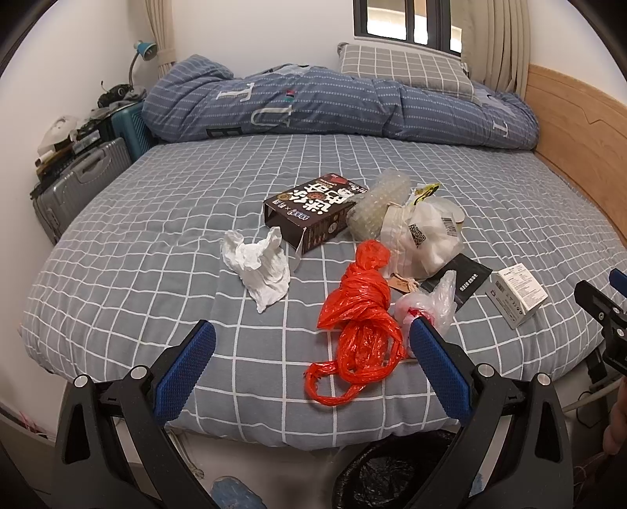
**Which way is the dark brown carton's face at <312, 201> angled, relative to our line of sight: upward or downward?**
up

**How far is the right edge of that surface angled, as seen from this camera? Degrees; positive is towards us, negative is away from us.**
-3

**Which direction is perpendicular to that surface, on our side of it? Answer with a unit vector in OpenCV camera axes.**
x=0.03, y=-0.71, z=-0.71

